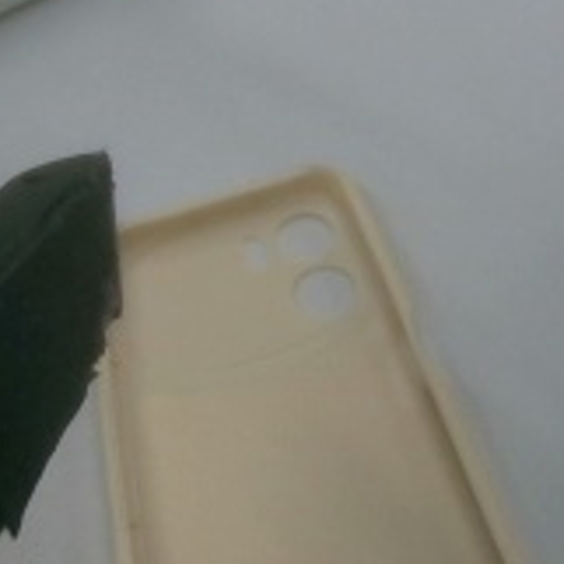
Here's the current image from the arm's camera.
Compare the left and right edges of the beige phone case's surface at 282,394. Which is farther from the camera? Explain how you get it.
Normal (right, down, forward): (-0.16, -0.55, -0.82)
Result: left

